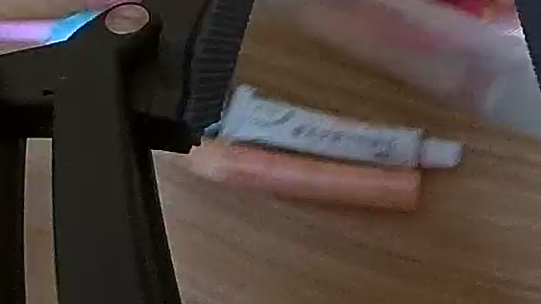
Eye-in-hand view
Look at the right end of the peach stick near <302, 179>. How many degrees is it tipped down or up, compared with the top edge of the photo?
10 deg down
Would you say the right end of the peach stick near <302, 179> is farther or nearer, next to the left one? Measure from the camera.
nearer
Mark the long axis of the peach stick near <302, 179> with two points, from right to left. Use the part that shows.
<421, 194> and <185, 153>
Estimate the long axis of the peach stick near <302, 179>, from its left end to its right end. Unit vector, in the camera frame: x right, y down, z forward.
[0.94, 0.18, -0.30]
